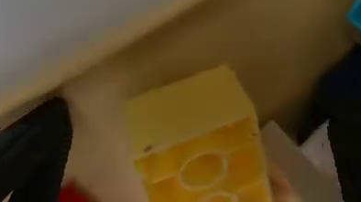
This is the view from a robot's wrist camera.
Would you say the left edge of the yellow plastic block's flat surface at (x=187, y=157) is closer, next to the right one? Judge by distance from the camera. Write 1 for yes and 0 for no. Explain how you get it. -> Normal (right, down, forward): [0.09, 0.61, -0.79]
Result: 1
